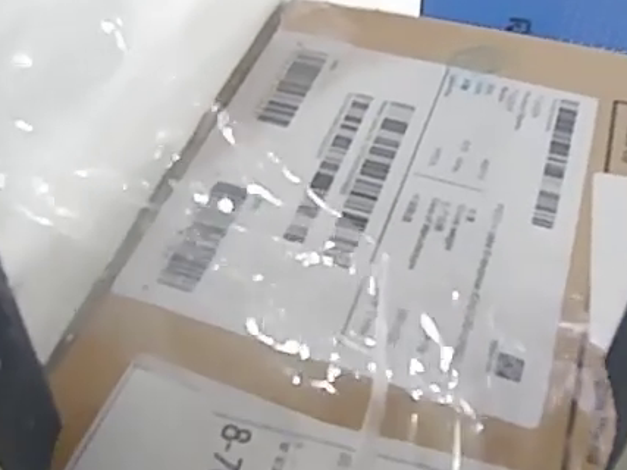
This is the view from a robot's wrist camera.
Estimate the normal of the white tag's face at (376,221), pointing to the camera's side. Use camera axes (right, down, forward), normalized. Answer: [-0.02, -0.61, -0.79]
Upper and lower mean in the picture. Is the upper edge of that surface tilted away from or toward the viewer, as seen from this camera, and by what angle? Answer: 39 degrees away from the viewer.
